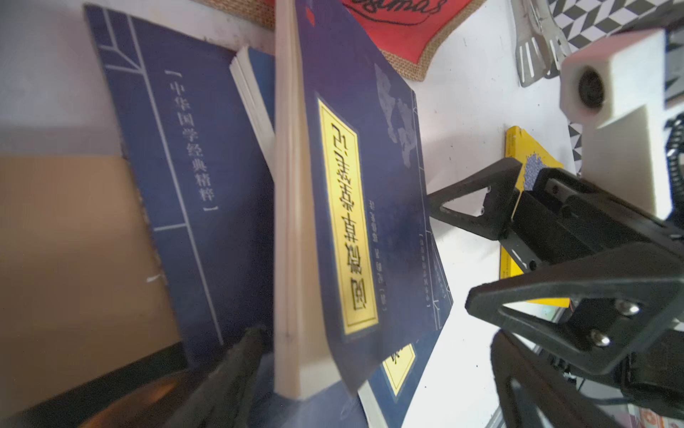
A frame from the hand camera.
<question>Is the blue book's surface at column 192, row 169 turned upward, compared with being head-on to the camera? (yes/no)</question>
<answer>Yes.</answer>
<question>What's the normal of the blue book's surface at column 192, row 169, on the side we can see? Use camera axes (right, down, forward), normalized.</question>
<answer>(0.58, -0.19, -0.79)</answer>
